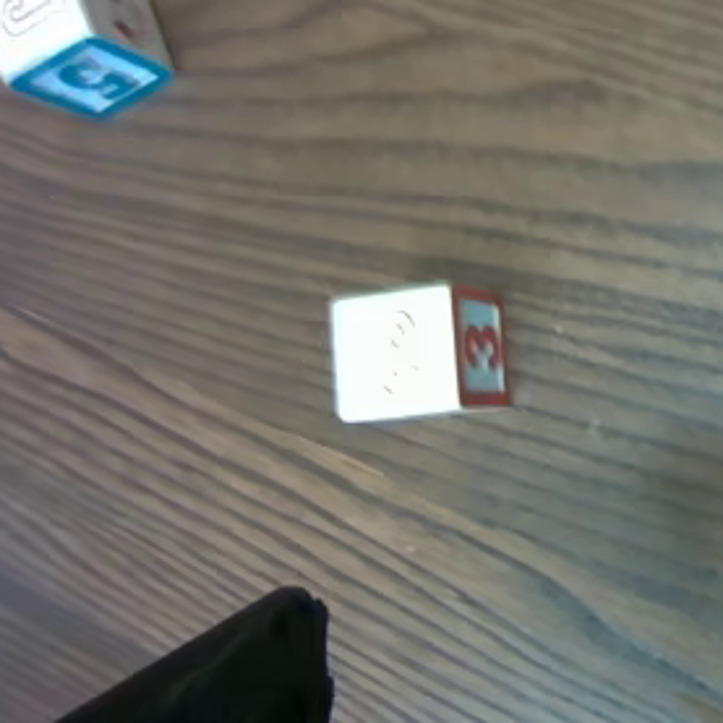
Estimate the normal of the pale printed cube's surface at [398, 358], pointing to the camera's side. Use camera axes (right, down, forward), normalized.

(-0.53, -0.03, -0.85)

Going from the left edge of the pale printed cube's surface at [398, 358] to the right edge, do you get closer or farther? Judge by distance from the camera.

Closer.

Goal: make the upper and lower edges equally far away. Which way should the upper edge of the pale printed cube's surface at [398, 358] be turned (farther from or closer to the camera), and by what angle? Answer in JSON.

{"turn": "closer", "degrees": 2}

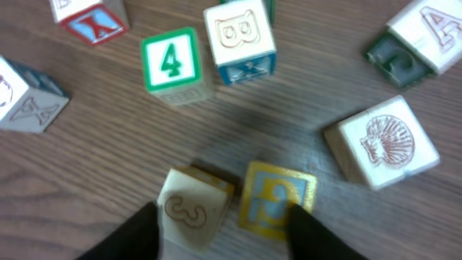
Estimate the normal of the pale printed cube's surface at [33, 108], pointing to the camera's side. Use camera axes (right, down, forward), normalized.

(0.76, 0.63, -0.17)

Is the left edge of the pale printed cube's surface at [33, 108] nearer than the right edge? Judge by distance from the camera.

Yes.

